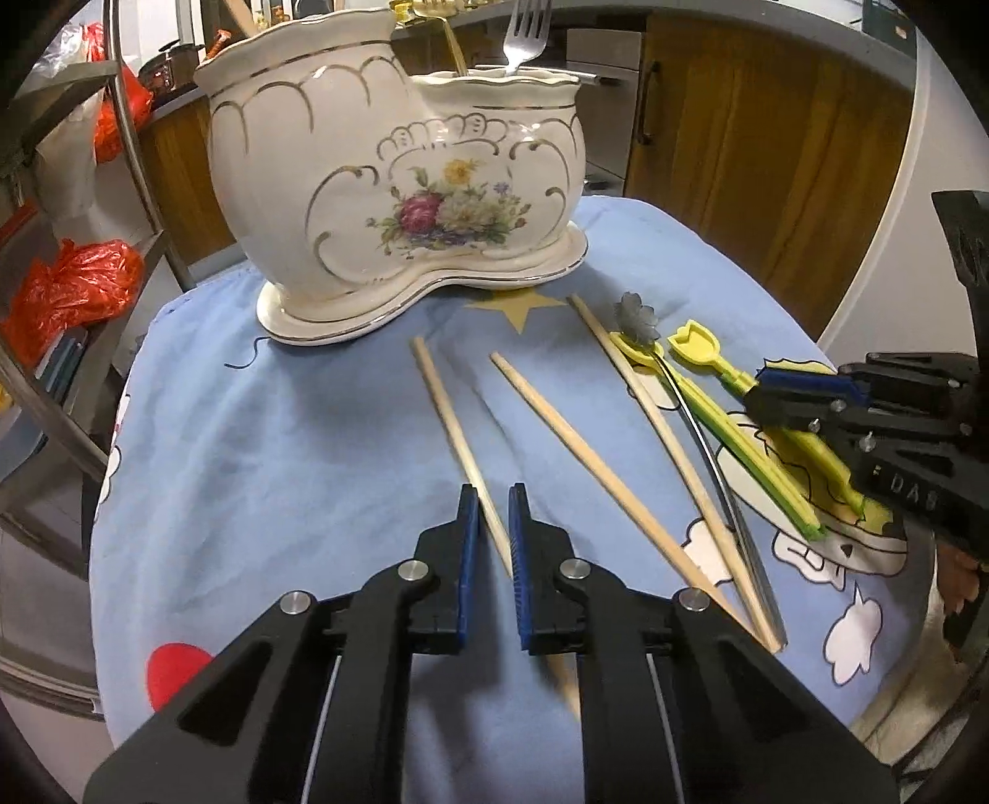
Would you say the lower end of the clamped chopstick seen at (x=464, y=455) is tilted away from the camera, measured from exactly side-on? no
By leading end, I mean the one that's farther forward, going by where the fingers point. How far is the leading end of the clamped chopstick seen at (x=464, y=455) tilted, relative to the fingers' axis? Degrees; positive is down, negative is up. -36
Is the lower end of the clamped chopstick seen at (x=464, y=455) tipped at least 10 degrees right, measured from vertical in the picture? yes
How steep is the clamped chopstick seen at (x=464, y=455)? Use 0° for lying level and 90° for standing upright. 1 degree
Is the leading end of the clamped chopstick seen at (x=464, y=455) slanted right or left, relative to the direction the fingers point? left
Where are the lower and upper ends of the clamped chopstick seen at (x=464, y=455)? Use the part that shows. (x=517, y=571) and (x=415, y=338)
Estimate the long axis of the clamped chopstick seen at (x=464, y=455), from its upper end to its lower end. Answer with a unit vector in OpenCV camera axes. x=0.39, y=0.72, z=-0.58
